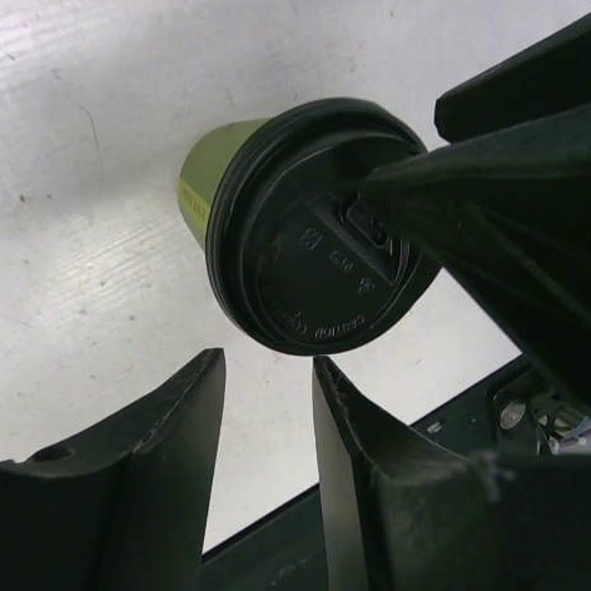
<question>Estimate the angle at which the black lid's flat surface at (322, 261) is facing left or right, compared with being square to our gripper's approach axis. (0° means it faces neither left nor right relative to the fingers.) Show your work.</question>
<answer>Normal (right, down, forward): [0.40, 0.43, -0.81]
Fingers: [0.00, -0.76, 0.65]
Result: Right by 25°.</answer>
